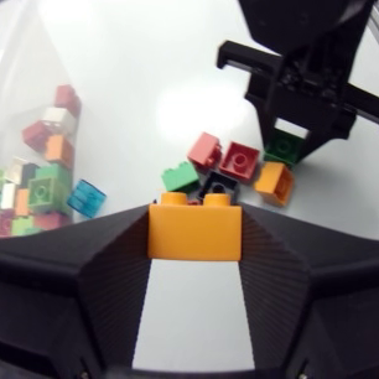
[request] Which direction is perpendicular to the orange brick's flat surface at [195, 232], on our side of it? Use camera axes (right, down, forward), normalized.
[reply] (-0.02, -0.01, -1.00)
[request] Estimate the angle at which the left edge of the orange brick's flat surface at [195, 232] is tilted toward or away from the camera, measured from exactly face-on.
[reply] 0°.
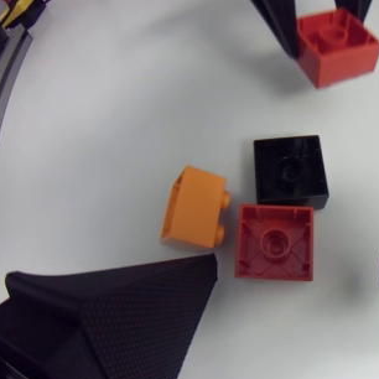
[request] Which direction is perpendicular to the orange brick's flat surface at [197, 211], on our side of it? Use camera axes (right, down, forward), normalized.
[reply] (0.19, -0.28, -0.94)
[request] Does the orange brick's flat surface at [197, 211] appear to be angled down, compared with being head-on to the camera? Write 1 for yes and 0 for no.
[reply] 0
